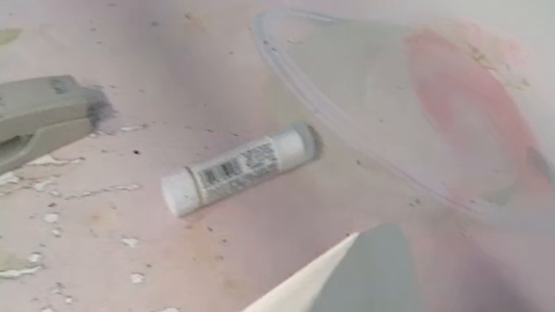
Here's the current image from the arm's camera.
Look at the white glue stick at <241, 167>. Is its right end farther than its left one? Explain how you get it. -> Ends: right <315, 137>; left <164, 199>
Axis, left to right (right, down, forward): (0.87, -0.34, 0.37)
Result: yes
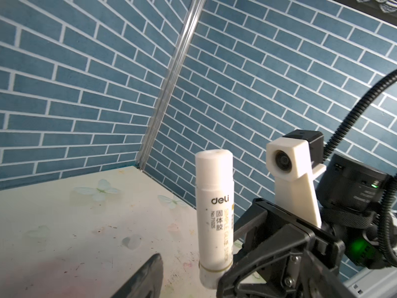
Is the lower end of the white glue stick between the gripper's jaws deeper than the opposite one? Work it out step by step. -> Ends: lower <216, 288>; upper <213, 149>
Axis, upper to lower (right, down, forward): (0.04, 0.99, 0.15)
Result: yes
